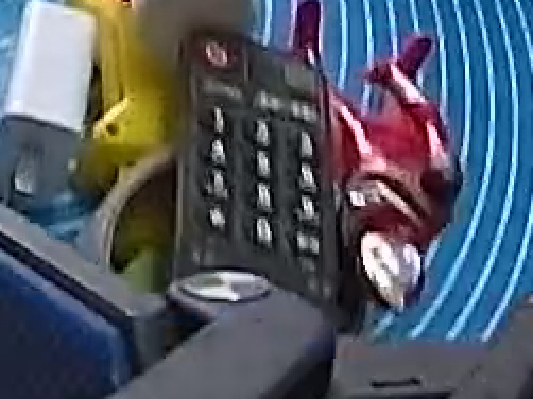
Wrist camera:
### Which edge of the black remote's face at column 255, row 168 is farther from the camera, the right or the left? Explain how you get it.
Normal (right, down, forward): (0.44, -0.56, -0.70)
Result: right

